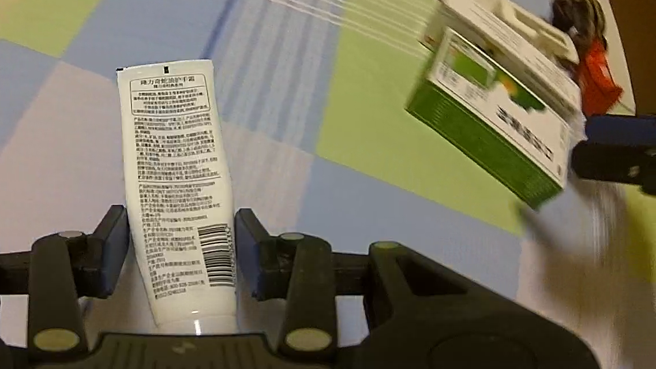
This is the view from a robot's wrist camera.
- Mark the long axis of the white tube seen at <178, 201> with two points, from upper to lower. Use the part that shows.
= <163, 63> and <194, 338>
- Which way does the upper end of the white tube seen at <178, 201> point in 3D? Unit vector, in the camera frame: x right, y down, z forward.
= x=-0.25, y=-0.92, z=0.31
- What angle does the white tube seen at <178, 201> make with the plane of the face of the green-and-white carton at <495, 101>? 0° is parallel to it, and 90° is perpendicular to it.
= 2°.
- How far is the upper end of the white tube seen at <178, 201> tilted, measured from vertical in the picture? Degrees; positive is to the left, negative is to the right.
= 6
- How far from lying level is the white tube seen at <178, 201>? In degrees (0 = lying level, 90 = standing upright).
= 3°.
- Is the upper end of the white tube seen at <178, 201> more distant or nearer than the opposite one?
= More distant.
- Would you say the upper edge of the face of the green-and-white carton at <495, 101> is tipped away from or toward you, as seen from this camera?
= Away.
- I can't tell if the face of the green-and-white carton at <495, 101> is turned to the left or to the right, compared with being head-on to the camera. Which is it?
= Right.
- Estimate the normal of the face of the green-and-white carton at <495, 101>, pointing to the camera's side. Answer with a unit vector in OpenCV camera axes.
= x=0.33, y=-0.35, z=-0.88
